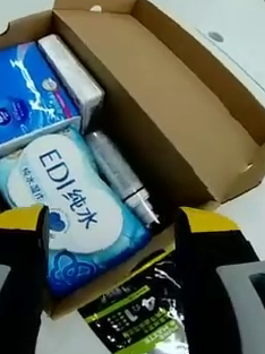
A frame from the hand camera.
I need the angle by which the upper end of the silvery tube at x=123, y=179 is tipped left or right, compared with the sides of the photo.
Left by 36°
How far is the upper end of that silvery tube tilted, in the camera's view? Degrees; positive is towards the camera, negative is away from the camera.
-7
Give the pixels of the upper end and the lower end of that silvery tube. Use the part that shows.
x=90, y=132 and x=156, y=224
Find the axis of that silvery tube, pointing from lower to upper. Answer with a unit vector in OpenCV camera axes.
(-0.58, -0.81, 0.11)
